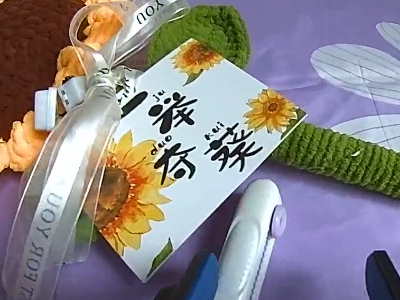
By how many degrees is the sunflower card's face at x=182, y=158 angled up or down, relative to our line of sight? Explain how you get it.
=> Normal (right, down, forward): (-0.18, -0.48, -0.86)
Result: 28 degrees up
